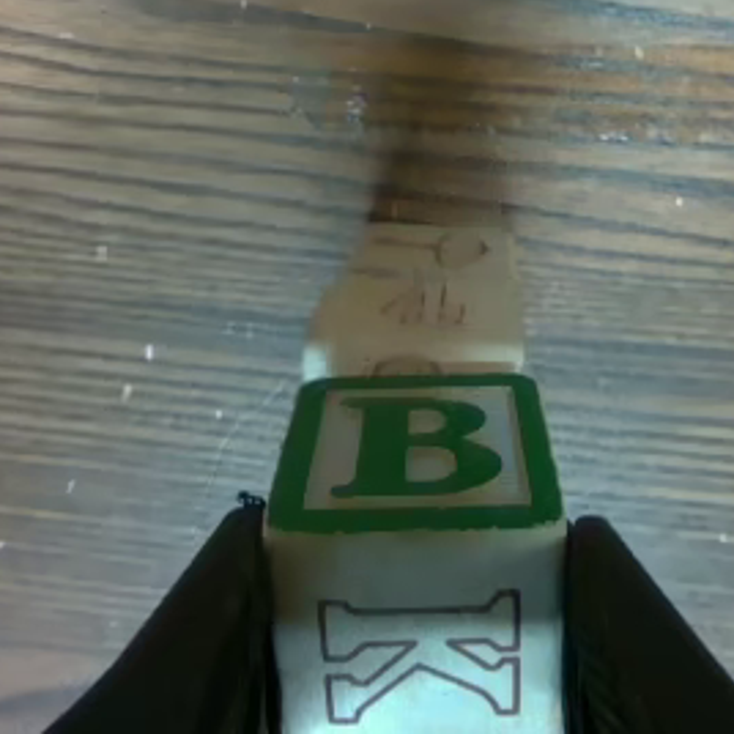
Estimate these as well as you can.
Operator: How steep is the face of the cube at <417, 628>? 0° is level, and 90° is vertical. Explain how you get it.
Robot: Normal (right, down, forward): (-0.09, 0.33, -0.94)
Up: (-0.12, 0.40, -0.91)
Result: 5 deg
